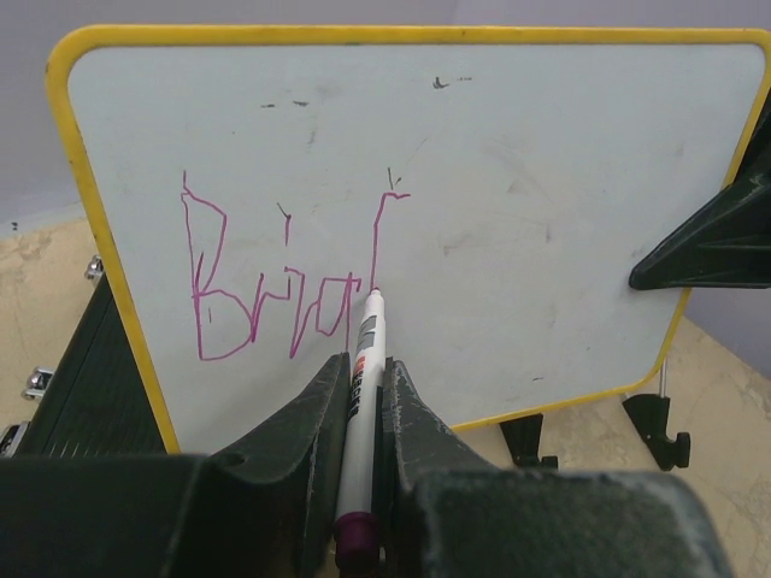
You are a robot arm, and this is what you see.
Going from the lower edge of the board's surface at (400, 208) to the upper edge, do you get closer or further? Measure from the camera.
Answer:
Closer.
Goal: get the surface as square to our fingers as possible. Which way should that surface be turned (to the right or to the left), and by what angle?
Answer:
Turn it 18 degrees to the left.
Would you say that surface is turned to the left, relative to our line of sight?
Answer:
No.
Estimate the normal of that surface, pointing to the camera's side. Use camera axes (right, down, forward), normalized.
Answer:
[0.29, 0.46, -0.84]
